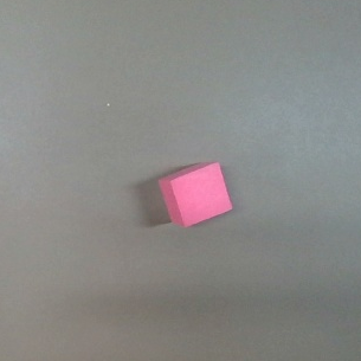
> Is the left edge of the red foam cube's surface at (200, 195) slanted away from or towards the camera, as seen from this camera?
towards
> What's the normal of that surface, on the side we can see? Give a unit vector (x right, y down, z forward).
[0.26, 0.02, -0.96]
